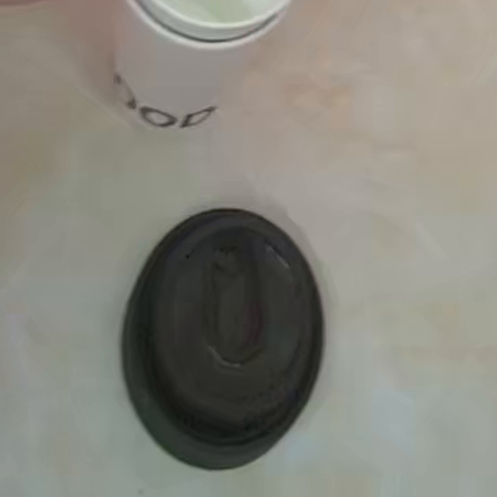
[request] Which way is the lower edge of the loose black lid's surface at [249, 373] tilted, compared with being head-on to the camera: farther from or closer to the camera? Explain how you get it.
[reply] Normal (right, down, forward): x=0.23, y=-0.36, z=-0.90
Result: closer to the camera
